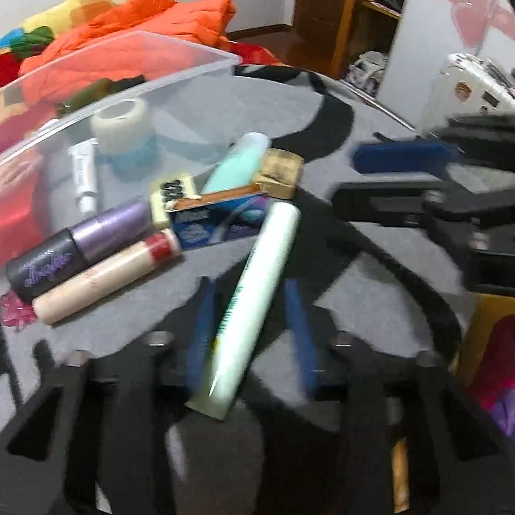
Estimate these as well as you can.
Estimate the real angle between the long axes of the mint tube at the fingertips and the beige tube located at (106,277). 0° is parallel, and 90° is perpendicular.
35 degrees.
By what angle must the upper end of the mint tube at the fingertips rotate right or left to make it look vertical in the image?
Turn it left by 21 degrees.
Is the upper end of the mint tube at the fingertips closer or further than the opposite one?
Further.
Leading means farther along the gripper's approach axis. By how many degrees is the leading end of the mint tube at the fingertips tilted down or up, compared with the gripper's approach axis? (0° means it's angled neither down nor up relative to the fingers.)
Up by 33 degrees.
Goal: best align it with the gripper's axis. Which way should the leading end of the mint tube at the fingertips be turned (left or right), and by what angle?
Turn it left by 22 degrees.
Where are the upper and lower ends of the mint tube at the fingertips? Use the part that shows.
(287,202) and (207,415)
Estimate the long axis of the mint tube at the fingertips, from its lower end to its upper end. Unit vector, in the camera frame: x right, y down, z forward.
(0.30, -0.79, 0.53)
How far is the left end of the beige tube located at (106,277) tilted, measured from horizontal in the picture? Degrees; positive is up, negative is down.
-29
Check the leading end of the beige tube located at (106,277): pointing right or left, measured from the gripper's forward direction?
Right.
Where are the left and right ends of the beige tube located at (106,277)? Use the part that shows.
(37,317) and (176,238)
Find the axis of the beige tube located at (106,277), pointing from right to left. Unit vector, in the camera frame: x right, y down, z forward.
(-0.80, 0.51, -0.32)
